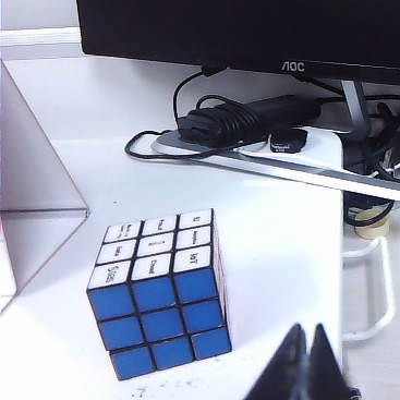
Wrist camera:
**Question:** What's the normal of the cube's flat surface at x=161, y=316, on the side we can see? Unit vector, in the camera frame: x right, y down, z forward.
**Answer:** [0.00, 0.45, -0.89]

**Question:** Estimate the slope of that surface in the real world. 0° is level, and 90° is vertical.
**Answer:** 89°

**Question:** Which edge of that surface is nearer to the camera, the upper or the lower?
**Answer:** upper

